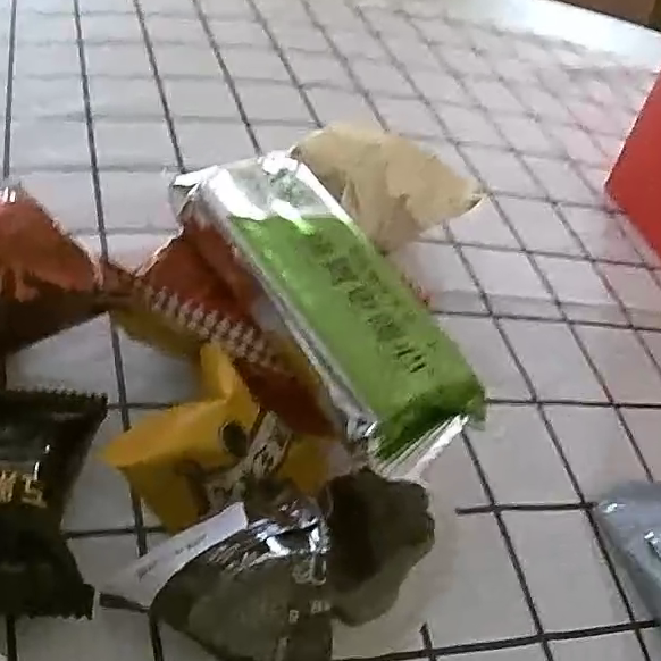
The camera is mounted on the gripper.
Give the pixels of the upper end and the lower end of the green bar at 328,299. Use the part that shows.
208,154 and 440,451
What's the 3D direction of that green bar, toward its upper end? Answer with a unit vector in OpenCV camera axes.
x=-0.55, y=-0.73, z=0.40
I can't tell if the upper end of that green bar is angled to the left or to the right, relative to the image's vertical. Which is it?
To the left
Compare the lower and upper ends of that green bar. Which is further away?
The upper end
